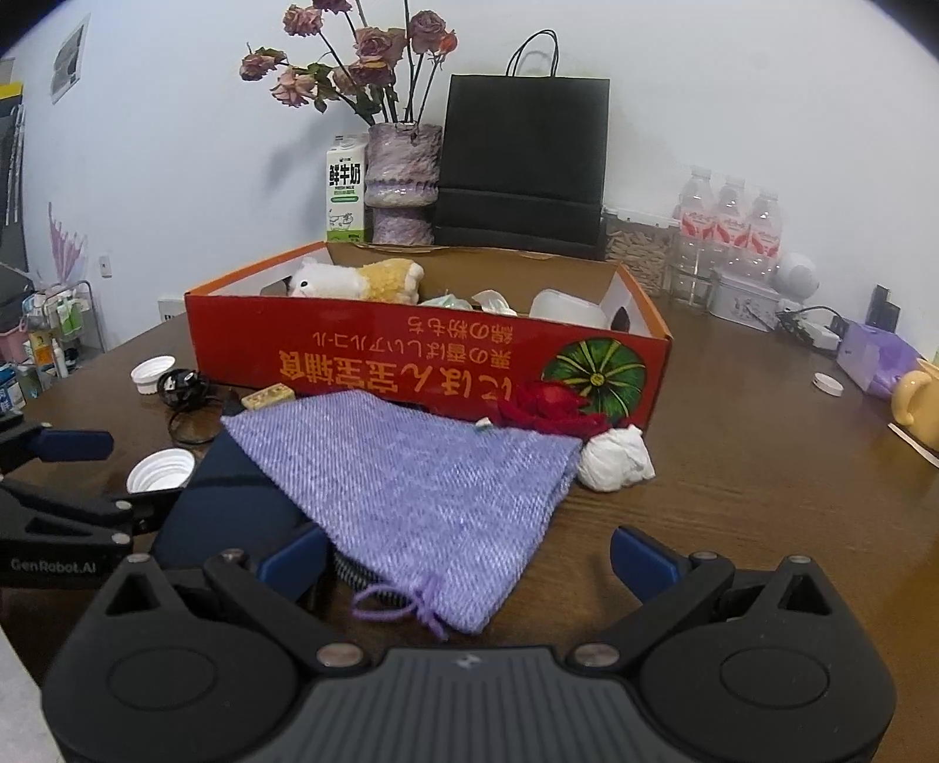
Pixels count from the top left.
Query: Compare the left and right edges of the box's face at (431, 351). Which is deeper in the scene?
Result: the left edge
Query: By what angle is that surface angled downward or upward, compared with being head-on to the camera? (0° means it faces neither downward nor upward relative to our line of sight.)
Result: 25 degrees downward
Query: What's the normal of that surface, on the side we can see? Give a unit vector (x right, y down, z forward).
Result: (-0.20, 0.47, -0.86)
